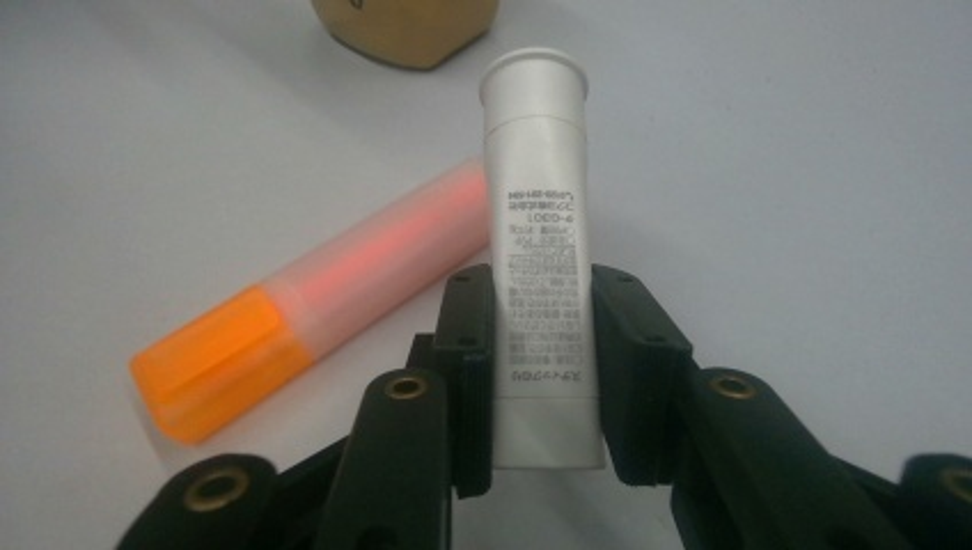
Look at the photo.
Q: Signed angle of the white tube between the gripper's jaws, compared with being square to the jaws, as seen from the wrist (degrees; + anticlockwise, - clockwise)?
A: 1
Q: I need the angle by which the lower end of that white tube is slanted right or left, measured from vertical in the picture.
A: 2 degrees right
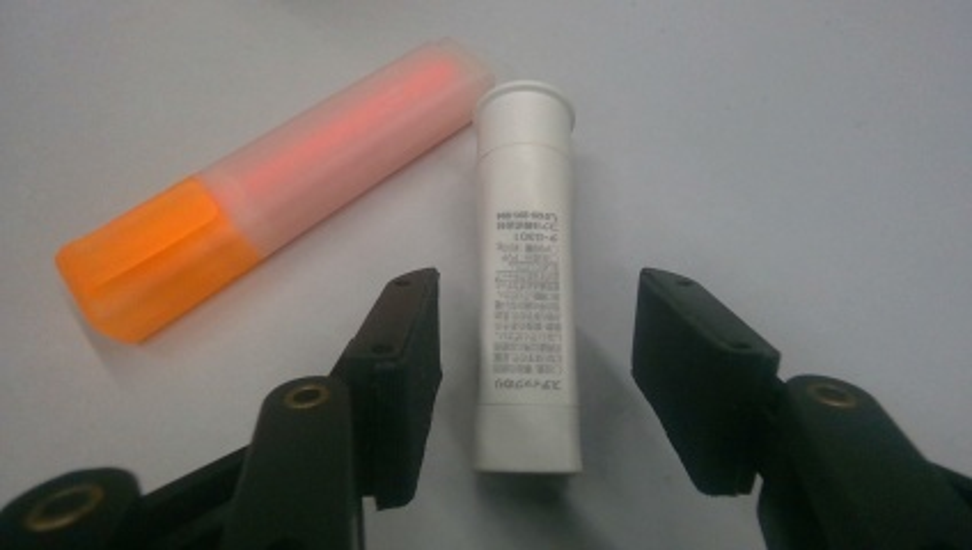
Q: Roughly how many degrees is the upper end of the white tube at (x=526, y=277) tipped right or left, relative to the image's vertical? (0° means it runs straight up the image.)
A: 1 degree left
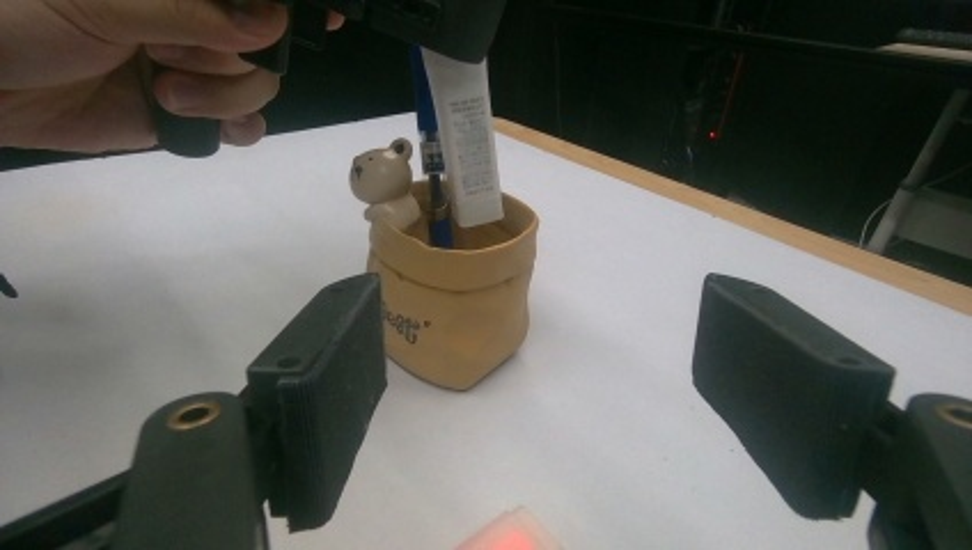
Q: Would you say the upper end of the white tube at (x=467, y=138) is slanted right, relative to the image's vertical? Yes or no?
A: No
